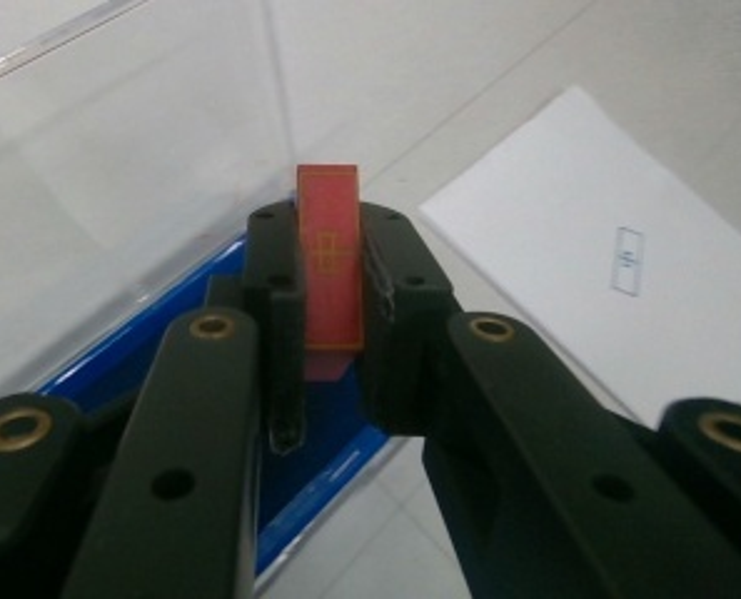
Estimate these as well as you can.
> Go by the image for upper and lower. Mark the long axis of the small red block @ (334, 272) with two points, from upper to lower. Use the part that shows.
(325, 164) and (342, 380)
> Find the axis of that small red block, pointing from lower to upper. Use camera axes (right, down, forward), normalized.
x=-0.09, y=-0.98, z=0.16
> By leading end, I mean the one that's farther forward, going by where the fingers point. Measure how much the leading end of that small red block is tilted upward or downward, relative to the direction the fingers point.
63° up
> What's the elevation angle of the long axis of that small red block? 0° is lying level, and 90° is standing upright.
12°
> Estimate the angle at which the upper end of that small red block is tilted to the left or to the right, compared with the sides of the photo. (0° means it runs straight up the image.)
5° left
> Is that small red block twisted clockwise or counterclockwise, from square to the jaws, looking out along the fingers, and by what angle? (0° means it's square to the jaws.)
4° CCW
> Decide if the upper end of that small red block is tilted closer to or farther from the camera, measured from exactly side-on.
farther
